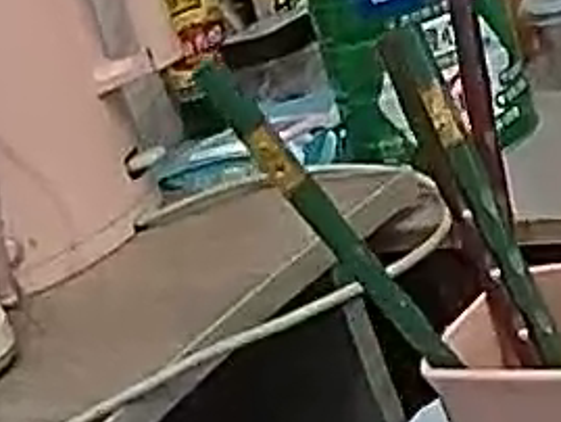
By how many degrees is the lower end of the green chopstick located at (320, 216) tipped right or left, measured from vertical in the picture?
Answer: 39 deg right
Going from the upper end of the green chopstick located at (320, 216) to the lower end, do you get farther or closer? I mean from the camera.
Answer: farther
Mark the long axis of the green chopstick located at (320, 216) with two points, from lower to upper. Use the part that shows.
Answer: (452, 373) and (196, 56)
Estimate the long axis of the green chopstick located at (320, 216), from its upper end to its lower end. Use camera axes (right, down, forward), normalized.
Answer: [0.64, 0.73, 0.23]
